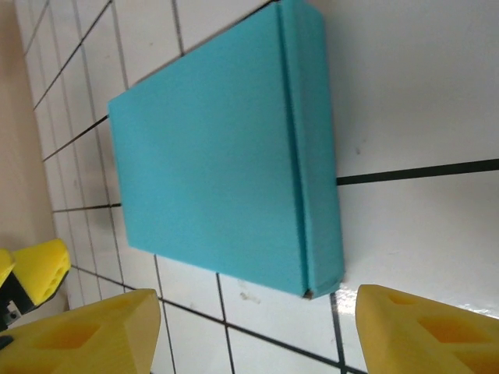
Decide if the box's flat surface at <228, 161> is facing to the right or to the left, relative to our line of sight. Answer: Left.
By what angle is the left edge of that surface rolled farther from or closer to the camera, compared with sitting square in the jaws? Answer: Farther by 44 degrees.
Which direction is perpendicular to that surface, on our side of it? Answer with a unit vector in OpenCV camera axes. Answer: x=-0.71, y=0.11, z=-0.70
